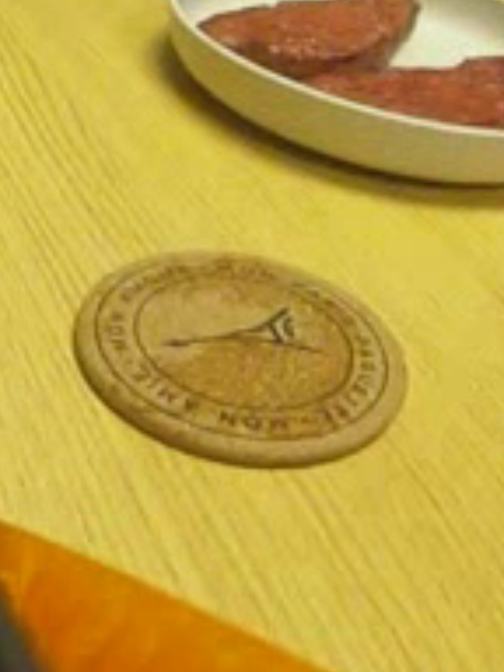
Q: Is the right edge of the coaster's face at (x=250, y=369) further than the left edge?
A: Yes.
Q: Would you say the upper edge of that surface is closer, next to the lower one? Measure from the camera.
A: No.
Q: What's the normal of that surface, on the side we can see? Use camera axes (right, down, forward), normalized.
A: [0.26, -0.76, -0.60]
